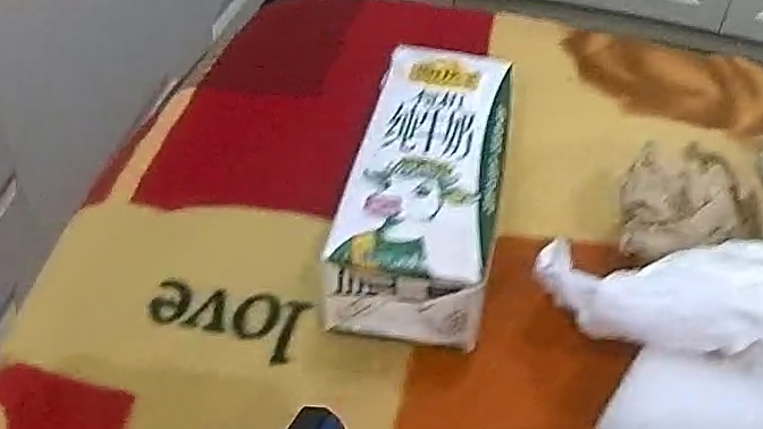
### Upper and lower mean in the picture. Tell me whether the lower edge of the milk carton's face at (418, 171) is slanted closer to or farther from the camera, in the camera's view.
closer

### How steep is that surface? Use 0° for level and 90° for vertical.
2 degrees

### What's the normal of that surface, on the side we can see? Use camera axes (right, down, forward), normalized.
[0.02, -0.70, -0.71]

